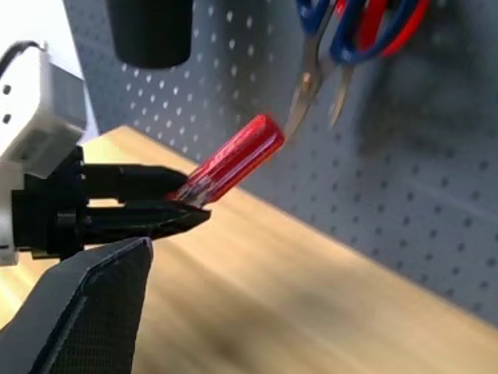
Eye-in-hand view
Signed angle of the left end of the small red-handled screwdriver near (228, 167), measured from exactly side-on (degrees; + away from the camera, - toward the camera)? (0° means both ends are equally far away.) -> 20
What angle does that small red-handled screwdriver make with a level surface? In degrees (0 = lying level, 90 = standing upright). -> 38°
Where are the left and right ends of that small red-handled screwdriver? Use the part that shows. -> (179, 210) and (277, 124)
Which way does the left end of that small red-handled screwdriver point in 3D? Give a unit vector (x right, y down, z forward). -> [-0.72, 0.61, 0.33]
